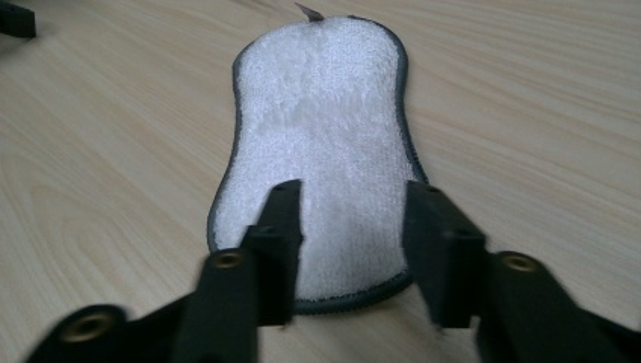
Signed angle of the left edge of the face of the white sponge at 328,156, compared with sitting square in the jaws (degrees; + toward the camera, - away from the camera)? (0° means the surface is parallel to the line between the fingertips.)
-9
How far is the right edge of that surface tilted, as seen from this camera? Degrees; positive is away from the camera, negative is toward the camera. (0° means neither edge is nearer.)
-8
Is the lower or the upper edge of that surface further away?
upper
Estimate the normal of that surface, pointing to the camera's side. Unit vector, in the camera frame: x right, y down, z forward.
(-0.14, -0.44, -0.89)
